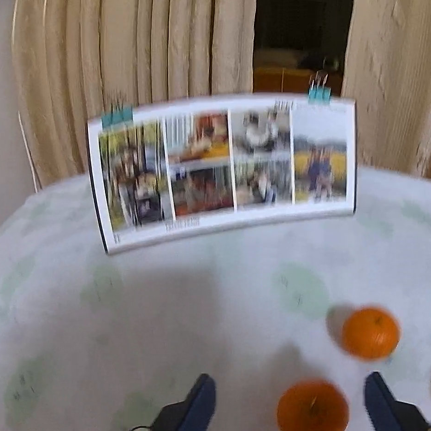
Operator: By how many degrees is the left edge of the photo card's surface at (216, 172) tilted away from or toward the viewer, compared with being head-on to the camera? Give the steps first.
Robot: Normal (right, down, forward): x=0.12, y=0.19, z=-0.98
Result: Toward the viewer by 7 deg.
